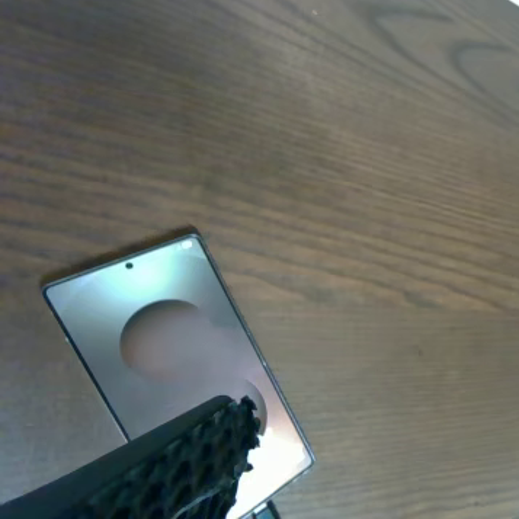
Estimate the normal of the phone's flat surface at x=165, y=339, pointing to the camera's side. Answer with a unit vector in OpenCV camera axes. [0.25, -0.14, -0.96]
